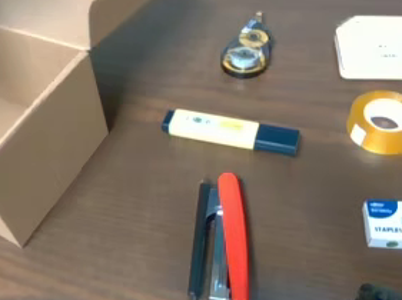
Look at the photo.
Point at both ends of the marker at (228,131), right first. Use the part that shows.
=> (297,143) and (163,120)
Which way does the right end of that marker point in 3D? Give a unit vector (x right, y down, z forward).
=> [0.96, 0.19, -0.22]
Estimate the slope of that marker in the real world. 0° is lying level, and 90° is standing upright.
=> 2°
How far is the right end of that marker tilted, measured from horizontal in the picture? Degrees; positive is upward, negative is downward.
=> -10
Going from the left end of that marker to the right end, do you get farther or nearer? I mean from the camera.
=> nearer
